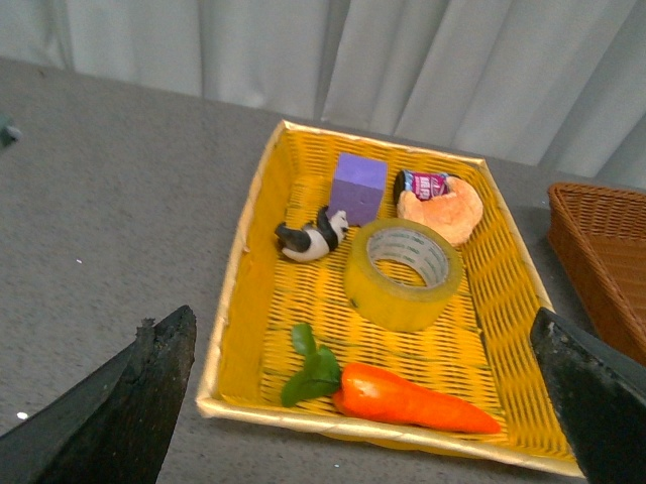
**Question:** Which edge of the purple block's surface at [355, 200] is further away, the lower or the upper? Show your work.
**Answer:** Normal (right, down, forward): x=-0.10, y=0.68, z=-0.73
Result: Lower.

